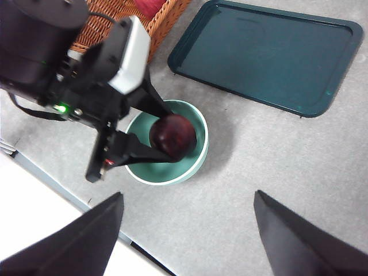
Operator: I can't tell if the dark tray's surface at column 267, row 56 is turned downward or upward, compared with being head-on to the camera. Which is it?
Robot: Upward
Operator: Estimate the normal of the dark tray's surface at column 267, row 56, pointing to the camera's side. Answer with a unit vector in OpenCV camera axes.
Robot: [-0.33, -0.39, -0.86]
